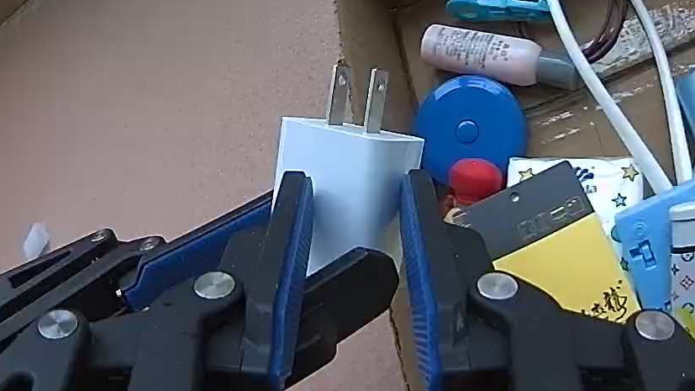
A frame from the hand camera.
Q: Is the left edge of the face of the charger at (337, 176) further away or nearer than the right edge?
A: further away
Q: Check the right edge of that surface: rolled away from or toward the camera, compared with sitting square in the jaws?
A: toward the camera
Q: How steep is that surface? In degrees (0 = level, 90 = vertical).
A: 5 degrees
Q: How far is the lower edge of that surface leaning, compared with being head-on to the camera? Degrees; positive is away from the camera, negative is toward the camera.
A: -8
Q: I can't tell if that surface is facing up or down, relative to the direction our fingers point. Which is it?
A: up
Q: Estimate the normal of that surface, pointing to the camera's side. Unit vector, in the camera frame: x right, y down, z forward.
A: x=-0.46, y=-0.08, z=-0.89
